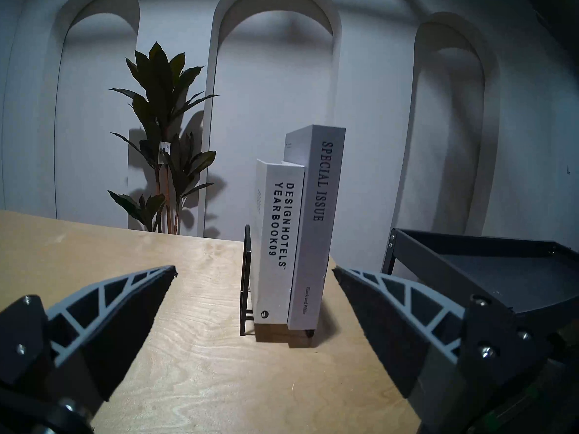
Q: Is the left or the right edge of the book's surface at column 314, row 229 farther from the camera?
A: The right edge
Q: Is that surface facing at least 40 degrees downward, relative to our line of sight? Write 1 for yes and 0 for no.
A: 0
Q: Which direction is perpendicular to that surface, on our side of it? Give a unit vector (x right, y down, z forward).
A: x=0.19, y=0.27, z=-0.94
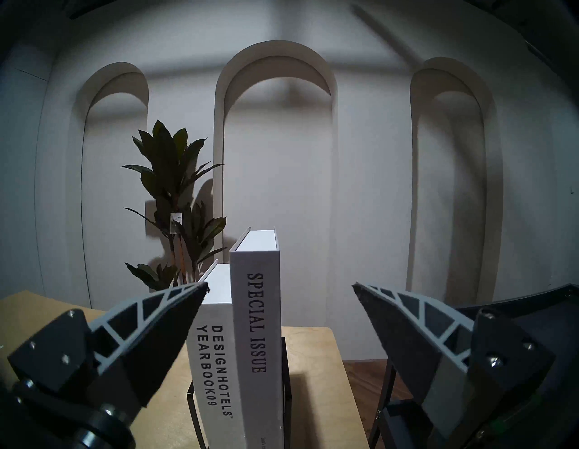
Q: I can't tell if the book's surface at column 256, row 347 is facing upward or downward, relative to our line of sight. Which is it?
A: Downward
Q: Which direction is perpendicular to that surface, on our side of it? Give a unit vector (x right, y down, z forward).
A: x=0.08, y=0.10, z=-0.99
